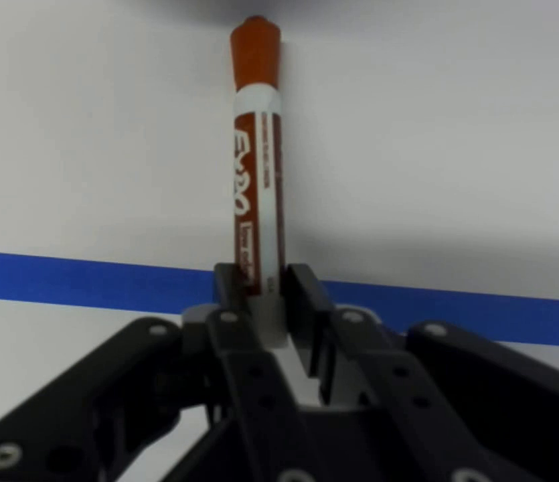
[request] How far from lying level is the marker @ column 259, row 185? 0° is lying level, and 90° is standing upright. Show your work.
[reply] Ends: lower column 265, row 342; upper column 254, row 16
Axis, upper to lower (right, down, forward): (0.04, 0.99, -0.16)
Up: (0.18, 0.34, -0.92)
Result: 29 degrees
